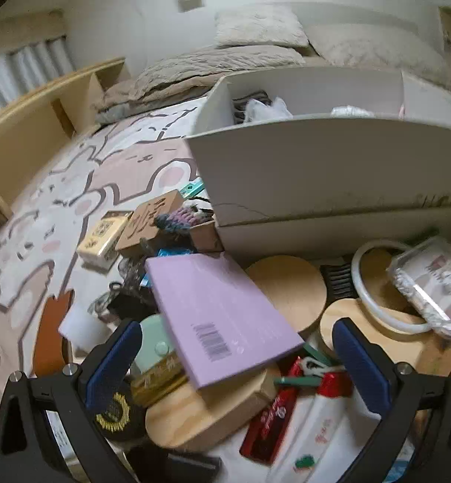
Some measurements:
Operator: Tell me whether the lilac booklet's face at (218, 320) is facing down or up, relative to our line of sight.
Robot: up
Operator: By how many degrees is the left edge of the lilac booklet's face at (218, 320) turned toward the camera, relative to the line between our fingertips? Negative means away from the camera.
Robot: 10
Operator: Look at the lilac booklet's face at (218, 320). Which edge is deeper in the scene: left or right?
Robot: right
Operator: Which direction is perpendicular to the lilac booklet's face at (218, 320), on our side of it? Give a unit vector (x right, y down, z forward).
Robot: x=0.16, y=-0.83, z=-0.54
